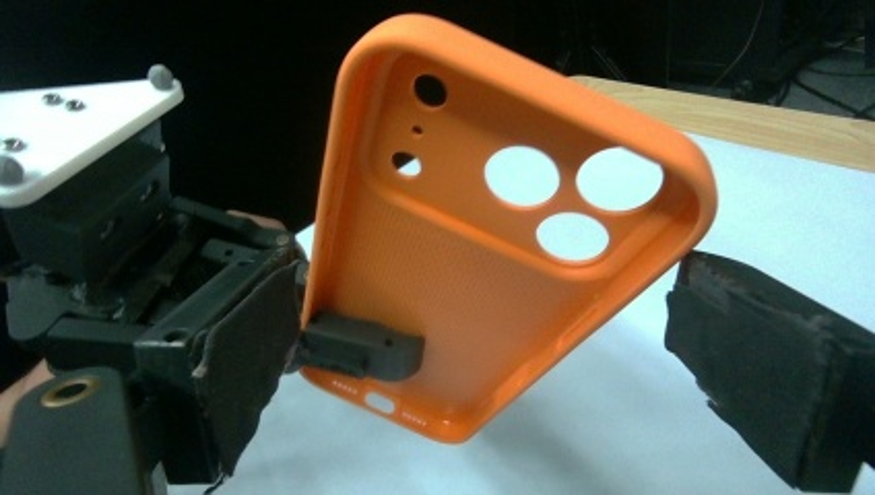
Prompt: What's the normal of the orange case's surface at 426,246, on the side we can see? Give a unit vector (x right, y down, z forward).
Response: (-0.29, 0.63, -0.72)

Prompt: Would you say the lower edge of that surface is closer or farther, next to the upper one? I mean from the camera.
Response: farther

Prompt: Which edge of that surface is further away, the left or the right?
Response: left

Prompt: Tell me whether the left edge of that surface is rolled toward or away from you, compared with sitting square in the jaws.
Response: away

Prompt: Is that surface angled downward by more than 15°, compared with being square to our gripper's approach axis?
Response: yes

